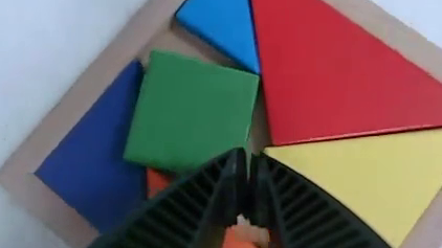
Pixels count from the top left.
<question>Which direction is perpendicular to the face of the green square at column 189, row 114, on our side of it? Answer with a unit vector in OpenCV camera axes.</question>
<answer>(-0.09, -0.13, -0.99)</answer>
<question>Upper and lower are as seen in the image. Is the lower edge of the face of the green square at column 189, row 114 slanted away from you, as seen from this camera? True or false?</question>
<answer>False</answer>
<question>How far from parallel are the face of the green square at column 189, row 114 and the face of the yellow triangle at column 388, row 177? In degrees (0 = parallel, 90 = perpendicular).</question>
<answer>1 degree</answer>
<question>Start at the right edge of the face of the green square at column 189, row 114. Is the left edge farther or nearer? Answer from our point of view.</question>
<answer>Farther</answer>
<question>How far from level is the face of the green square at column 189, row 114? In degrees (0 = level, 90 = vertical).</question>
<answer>1 degree</answer>
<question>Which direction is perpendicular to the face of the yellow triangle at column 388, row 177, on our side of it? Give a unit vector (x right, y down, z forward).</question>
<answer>(-0.10, -0.14, -0.99)</answer>
